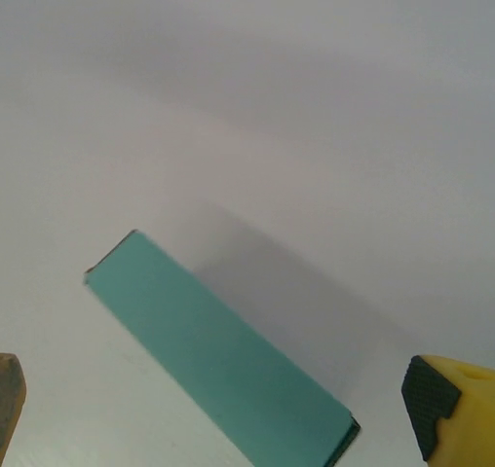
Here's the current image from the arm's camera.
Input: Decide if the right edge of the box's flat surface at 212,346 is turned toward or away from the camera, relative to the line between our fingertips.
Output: toward
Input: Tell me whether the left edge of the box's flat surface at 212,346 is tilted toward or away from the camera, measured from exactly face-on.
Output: away
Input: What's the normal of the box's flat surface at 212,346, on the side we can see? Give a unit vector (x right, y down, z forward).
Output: [-0.07, -0.45, -0.89]
